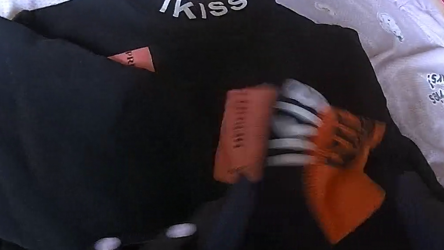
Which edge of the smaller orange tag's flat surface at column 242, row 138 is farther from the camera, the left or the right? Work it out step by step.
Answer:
Normal (right, down, forward): x=0.12, y=-0.50, z=-0.86
Result: The right edge
